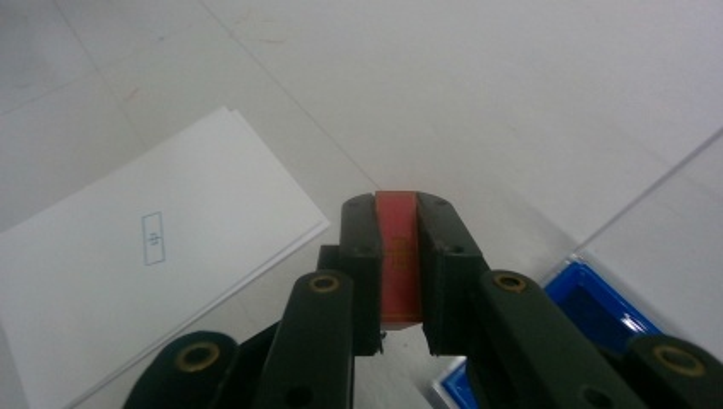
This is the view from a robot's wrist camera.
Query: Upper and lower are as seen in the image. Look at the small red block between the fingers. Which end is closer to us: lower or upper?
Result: the lower end
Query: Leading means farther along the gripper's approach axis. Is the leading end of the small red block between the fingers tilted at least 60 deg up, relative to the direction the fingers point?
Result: nope
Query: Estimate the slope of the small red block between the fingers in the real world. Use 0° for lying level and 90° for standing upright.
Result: 0 deg
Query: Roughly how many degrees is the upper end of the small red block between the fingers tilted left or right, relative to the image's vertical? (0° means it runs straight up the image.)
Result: left by 1 deg
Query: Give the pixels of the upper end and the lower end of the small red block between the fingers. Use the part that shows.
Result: <399, 191> and <402, 326>
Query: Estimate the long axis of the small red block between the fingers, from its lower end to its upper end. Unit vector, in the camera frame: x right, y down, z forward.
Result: [0.03, -0.87, 0.48]
